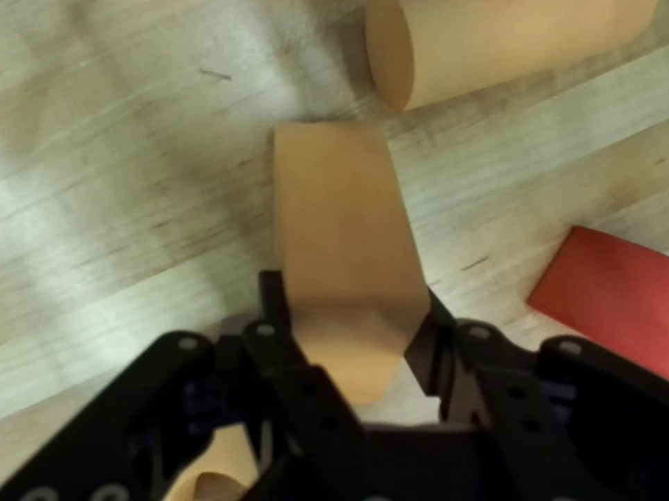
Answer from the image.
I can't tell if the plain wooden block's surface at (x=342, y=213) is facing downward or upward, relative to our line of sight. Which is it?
up

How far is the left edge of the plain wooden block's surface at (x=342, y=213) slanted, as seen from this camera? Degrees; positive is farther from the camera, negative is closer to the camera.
-6

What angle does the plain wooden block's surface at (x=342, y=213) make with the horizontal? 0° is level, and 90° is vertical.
47°

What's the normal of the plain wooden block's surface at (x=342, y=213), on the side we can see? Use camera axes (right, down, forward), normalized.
x=0.08, y=-0.54, z=-0.84

